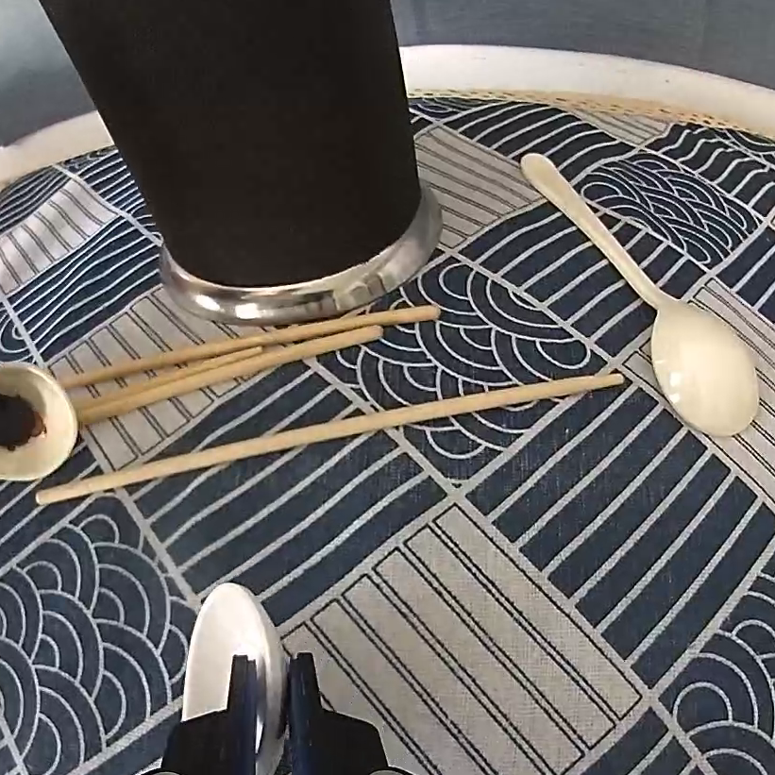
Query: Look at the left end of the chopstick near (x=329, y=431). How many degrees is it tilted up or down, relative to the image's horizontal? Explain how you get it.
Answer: Ends: left (x=35, y=500); right (x=623, y=378)
Result: down by 12°
